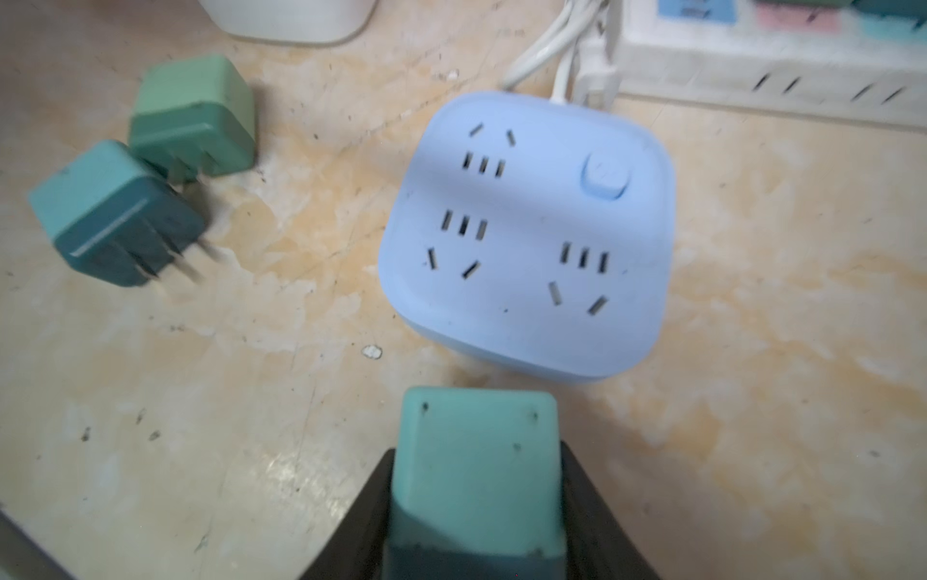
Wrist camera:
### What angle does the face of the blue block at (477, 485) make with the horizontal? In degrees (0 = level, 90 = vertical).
3°.

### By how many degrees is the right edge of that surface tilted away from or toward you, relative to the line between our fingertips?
1° toward.

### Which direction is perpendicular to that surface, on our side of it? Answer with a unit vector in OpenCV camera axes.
x=-0.02, y=-0.35, z=-0.94

